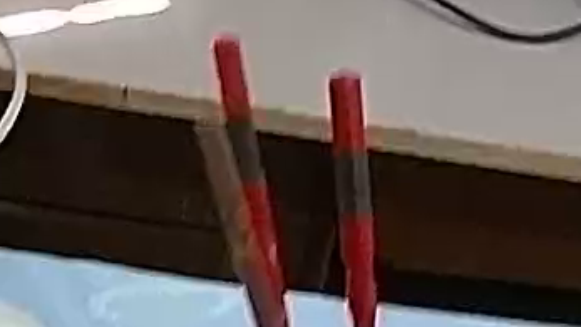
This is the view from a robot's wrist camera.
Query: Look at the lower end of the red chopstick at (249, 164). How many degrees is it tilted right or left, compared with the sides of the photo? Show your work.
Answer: Ends: lower (278, 291); upper (221, 36)
Result: 12° right
